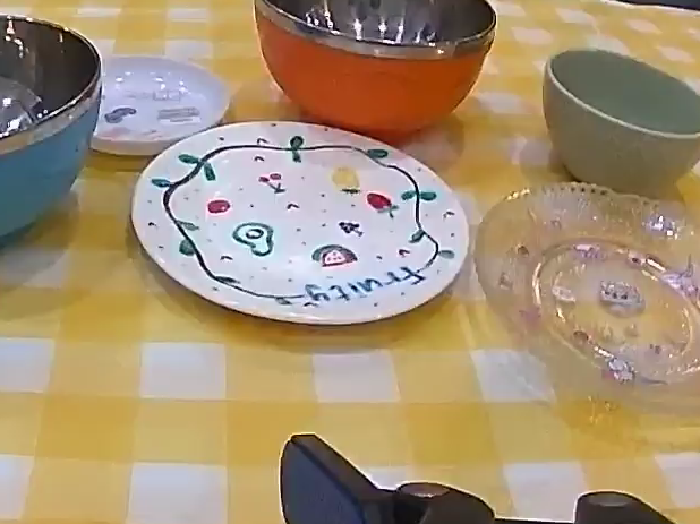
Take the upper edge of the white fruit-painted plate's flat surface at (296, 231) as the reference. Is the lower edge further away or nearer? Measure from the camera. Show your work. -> Normal (right, down, forward): x=0.15, y=-0.78, z=-0.61
Result: nearer
